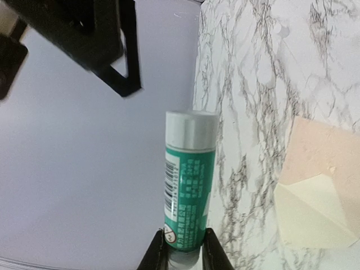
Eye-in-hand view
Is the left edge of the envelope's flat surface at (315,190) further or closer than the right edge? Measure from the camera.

Further.

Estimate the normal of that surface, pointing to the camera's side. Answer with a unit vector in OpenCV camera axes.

(-0.95, -0.06, -0.31)

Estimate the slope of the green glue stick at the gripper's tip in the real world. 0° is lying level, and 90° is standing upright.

4 degrees.

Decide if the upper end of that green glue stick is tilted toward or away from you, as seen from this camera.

Toward.

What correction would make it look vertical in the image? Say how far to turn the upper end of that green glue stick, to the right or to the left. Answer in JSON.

{"turn": "left", "degrees": 5}

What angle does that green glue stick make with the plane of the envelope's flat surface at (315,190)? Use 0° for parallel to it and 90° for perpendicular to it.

4 degrees.

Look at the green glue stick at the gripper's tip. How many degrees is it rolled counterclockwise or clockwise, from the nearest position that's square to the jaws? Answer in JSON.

{"direction": "CW", "degrees": 5}

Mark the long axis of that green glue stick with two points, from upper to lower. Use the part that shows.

(194,110) and (180,269)

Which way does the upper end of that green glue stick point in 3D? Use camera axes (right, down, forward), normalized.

(0.07, -0.97, -0.21)

